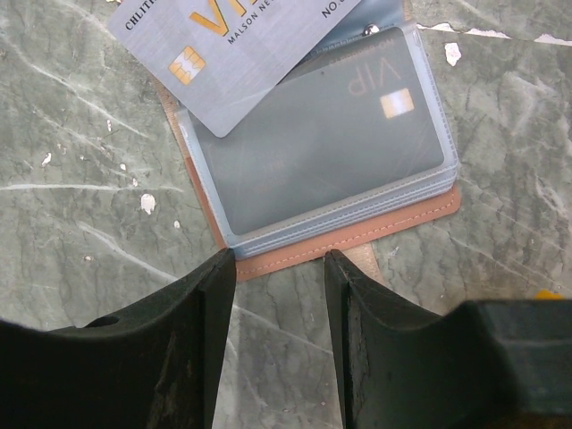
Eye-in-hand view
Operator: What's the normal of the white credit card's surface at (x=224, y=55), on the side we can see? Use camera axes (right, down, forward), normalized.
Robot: x=0.10, y=0.41, z=-0.91
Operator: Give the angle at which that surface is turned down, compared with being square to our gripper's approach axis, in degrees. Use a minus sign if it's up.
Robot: -27
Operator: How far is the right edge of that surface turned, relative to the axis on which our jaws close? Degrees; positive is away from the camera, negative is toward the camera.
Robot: 7
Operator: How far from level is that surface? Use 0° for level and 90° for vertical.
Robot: 16°.
